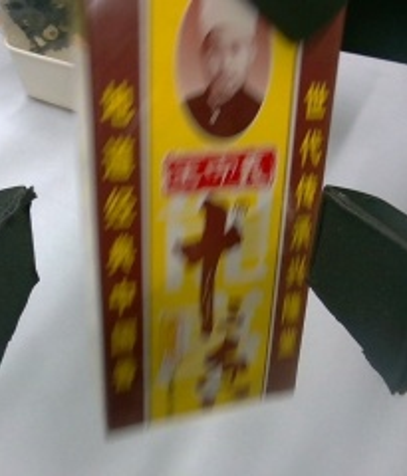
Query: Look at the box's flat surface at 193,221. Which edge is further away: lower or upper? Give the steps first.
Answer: Normal (right, down, forward): x=0.37, y=0.30, z=-0.88
Result: lower
